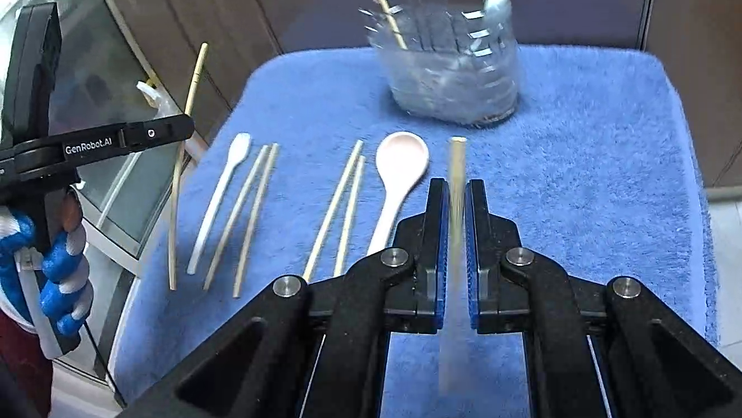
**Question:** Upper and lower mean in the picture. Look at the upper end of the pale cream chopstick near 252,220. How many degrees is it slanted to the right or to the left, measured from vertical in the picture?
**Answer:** Right by 15°.

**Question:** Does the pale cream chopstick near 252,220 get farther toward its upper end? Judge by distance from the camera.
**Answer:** Yes.

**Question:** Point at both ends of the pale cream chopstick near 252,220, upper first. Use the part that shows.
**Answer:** 276,143 and 235,298

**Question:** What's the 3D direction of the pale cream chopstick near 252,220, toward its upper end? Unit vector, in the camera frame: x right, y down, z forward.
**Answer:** [0.10, -0.88, 0.47]

